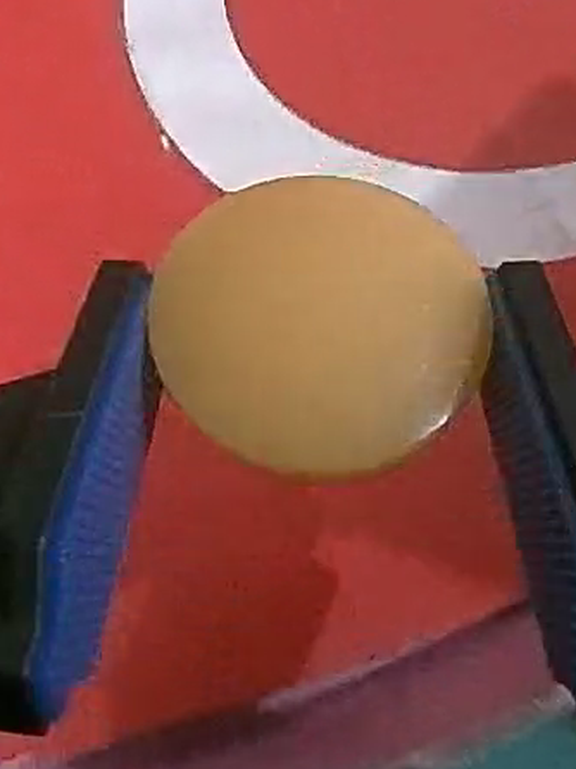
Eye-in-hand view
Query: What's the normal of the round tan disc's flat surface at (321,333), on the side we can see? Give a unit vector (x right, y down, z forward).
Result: (0.03, -0.27, -0.96)
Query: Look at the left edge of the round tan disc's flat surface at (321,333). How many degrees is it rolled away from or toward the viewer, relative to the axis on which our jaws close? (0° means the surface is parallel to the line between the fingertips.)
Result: Toward the viewer by 2°.
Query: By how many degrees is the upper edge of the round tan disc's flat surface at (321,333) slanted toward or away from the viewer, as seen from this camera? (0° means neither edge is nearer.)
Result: Away from the viewer by 18°.
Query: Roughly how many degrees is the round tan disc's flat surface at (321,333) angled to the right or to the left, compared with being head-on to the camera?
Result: To the right by 4°.
